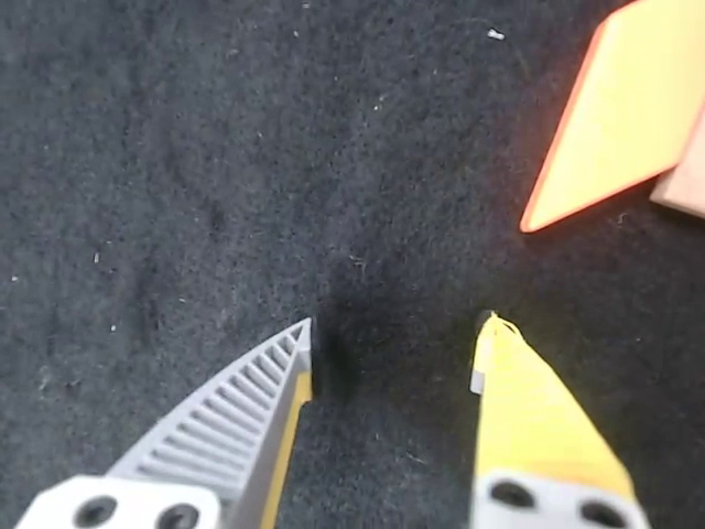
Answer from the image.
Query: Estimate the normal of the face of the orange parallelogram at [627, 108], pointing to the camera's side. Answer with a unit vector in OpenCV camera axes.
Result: x=-0.13, y=0.09, z=-0.99
